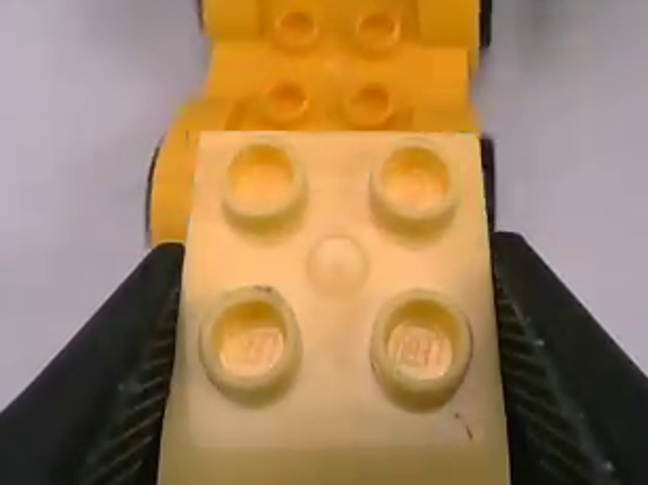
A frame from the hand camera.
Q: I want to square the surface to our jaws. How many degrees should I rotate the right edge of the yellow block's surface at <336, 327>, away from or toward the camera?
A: turn it 1 deg away from the camera
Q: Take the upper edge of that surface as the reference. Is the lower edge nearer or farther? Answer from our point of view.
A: nearer
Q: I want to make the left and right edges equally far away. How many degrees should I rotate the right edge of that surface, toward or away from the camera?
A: turn it 2 deg away from the camera
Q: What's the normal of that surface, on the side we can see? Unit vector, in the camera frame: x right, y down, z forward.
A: x=-0.05, y=-0.33, z=-0.94
